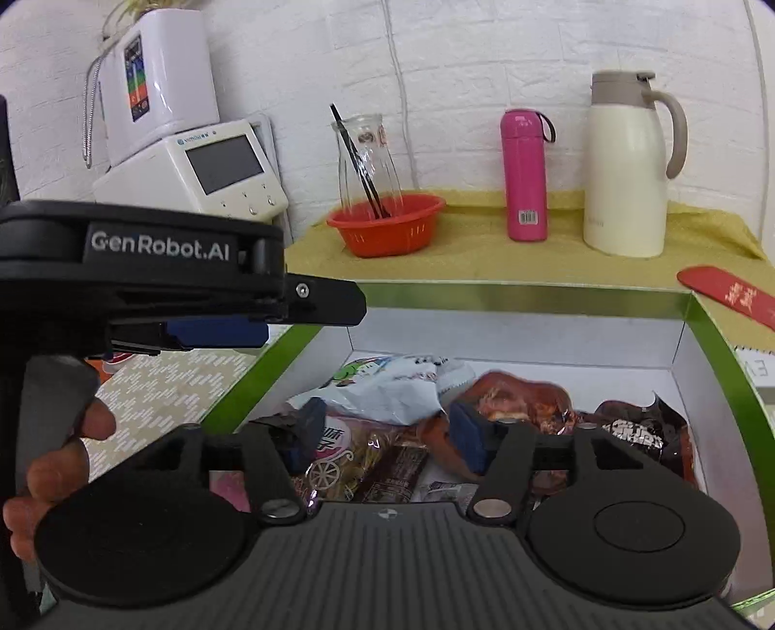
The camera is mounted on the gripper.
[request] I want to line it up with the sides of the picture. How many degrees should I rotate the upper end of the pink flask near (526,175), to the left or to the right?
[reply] Turn it to the right by 2°.
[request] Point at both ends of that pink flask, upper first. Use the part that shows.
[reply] (522,109) and (527,241)
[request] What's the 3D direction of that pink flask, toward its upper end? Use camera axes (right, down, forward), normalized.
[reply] (-0.09, -0.91, -0.41)
